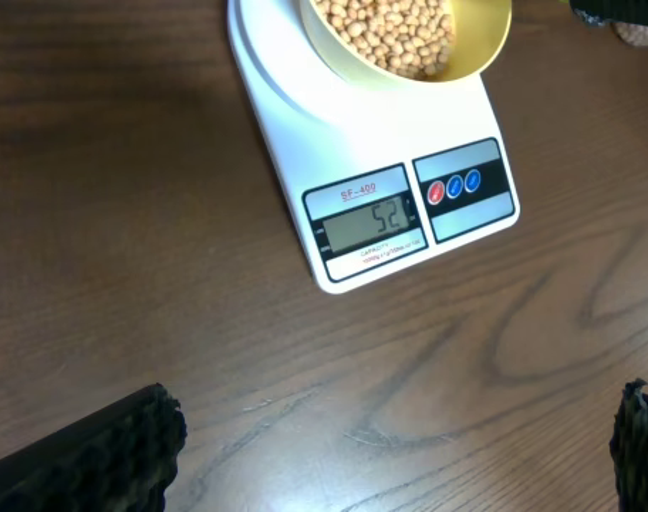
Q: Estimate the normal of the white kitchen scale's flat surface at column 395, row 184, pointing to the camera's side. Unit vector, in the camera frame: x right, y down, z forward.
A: [0.26, -0.01, -0.97]
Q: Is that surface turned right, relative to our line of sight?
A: Yes
